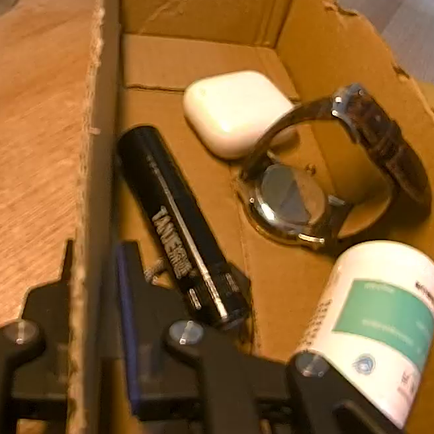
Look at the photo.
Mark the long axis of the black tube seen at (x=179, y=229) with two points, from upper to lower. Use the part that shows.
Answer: (x=130, y=129) and (x=227, y=330)
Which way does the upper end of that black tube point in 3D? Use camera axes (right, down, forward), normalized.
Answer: (-0.44, -0.78, 0.44)
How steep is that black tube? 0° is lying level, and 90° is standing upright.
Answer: 3 degrees
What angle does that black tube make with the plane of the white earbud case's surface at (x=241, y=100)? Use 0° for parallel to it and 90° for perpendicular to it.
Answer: 5 degrees
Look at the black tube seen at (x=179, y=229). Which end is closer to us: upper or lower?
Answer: the lower end
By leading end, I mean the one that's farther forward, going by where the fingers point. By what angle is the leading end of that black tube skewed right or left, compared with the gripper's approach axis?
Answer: left by 18 degrees
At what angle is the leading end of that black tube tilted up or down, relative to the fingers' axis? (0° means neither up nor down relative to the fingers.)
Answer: up by 30 degrees
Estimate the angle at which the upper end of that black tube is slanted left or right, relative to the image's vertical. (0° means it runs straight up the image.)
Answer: left by 26 degrees
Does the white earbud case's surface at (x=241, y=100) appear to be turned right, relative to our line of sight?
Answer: yes
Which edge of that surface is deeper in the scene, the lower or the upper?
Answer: the upper edge
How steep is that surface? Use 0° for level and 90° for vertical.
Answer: 6 degrees
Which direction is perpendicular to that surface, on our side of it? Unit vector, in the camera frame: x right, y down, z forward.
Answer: (0.23, -0.50, -0.84)
